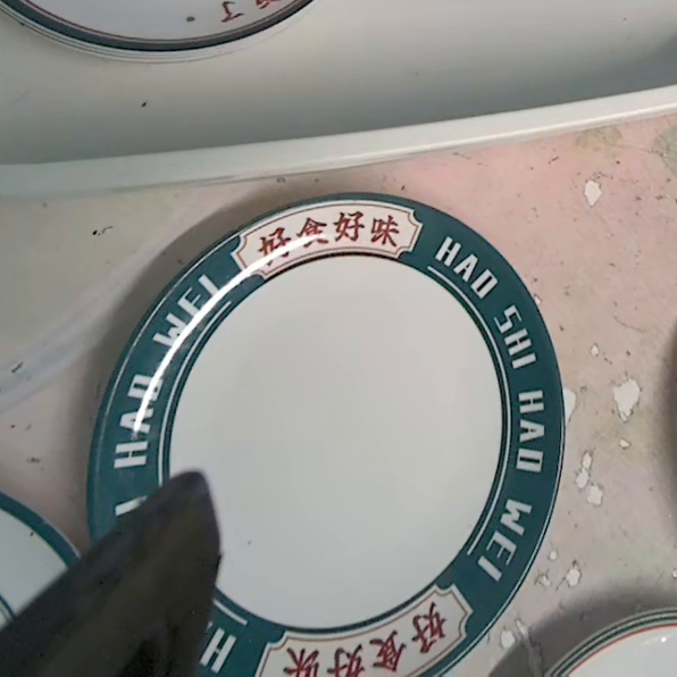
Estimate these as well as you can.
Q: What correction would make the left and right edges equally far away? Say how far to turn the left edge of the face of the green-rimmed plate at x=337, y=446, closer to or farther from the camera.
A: turn it 3° farther from the camera
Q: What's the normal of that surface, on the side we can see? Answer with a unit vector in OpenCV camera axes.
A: x=0.04, y=-0.09, z=-1.00
